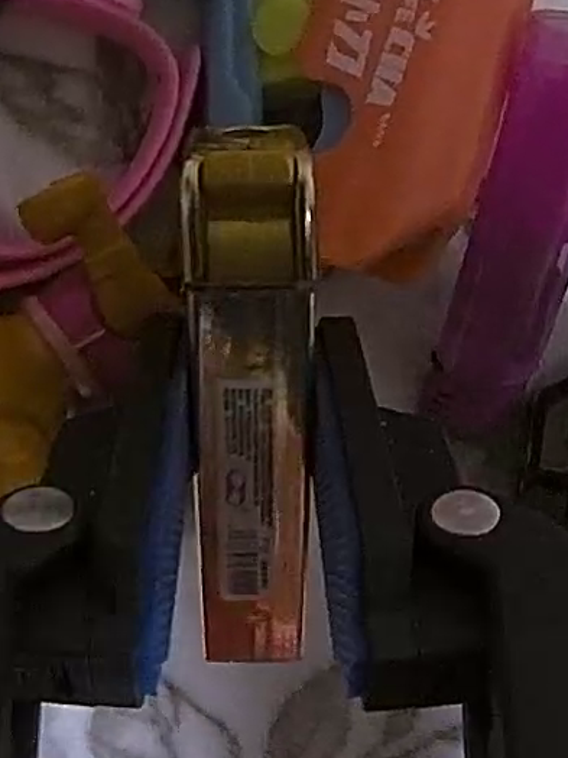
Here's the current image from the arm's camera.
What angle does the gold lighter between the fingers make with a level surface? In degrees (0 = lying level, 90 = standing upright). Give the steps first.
Ends: lower (251, 663); upper (249, 128)
Axis, upper to lower (right, down, forward): [-0.01, 0.88, 0.47]
Up: [0.28, 0.11, -0.95]
Result: 21°
